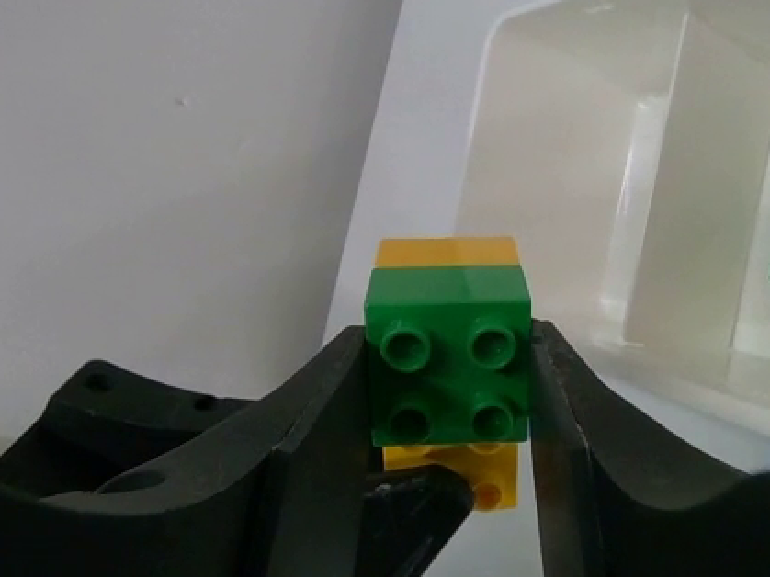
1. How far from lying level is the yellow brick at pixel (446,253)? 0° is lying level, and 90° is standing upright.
56 degrees
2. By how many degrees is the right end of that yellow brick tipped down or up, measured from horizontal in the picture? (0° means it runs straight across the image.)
0 degrees
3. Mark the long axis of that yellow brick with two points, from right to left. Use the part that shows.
(517,253) and (375,254)
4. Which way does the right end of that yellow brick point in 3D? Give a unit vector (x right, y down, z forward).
x=0.99, y=0.00, z=-0.16
